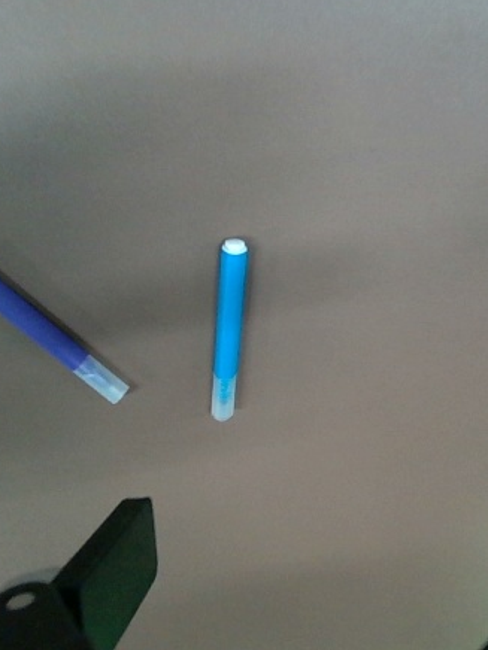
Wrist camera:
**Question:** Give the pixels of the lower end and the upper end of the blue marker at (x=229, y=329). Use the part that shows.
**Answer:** (x=221, y=421) and (x=236, y=238)

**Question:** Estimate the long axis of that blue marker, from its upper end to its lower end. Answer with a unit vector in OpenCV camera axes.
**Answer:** (-0.08, 0.85, 0.53)

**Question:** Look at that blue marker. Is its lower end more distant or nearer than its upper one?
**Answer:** more distant

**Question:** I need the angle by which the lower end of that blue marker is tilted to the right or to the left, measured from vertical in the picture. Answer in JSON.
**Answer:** {"direction": "left", "degrees": 5}

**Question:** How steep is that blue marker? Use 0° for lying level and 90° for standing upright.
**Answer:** 3 deg

